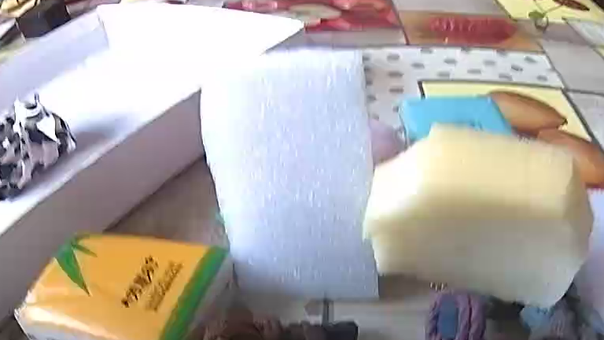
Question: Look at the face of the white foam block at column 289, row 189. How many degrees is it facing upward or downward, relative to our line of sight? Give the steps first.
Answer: Normal (right, down, forward): (-0.19, 0.41, -0.89)
Result: 27 degrees down.

